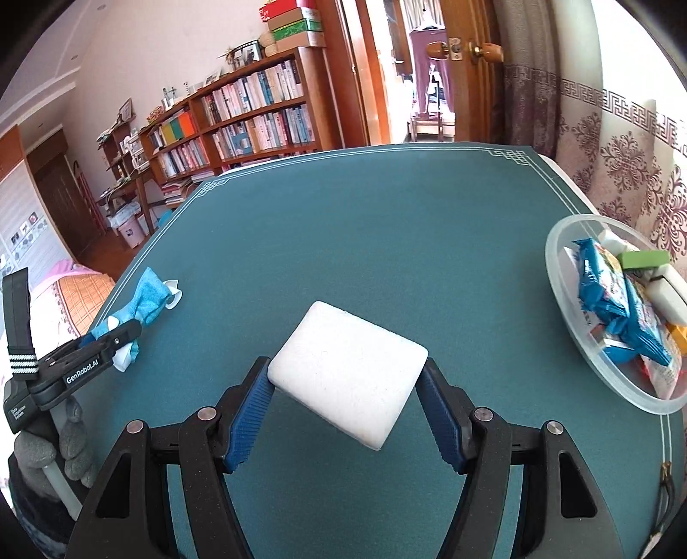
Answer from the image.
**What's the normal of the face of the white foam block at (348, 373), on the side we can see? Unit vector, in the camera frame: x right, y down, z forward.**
x=-0.14, y=-0.64, z=-0.75

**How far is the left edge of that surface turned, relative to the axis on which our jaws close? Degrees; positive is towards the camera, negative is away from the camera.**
-8

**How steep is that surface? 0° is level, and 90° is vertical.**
5°

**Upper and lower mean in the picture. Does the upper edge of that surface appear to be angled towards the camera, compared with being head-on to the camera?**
No

